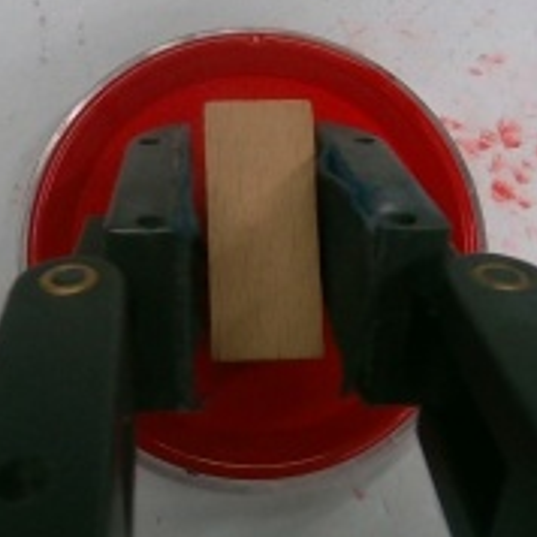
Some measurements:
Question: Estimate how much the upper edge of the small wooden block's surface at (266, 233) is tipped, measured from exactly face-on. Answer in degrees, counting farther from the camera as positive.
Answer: 3

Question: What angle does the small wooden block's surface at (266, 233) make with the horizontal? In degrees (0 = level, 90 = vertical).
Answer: 6°

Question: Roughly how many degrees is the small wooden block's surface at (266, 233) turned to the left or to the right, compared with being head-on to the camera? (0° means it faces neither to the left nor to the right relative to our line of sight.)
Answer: to the right by 5°

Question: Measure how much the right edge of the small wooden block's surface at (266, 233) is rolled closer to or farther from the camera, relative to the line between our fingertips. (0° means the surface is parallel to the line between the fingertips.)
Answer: farther from the camera by 1°

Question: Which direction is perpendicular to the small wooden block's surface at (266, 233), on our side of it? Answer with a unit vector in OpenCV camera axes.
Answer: (0.09, 0.01, -1.00)

